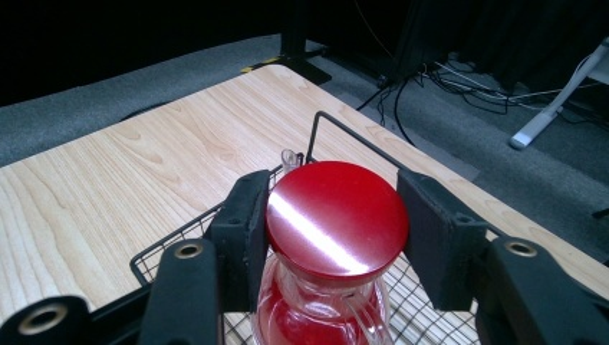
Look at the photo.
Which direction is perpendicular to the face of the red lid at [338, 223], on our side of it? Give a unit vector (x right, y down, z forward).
[0.04, -0.65, -0.76]
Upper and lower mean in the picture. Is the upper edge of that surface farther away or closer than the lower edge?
Farther away
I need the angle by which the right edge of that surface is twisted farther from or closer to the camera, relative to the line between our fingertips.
Farther by 2 deg
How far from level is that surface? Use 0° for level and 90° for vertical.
4 deg
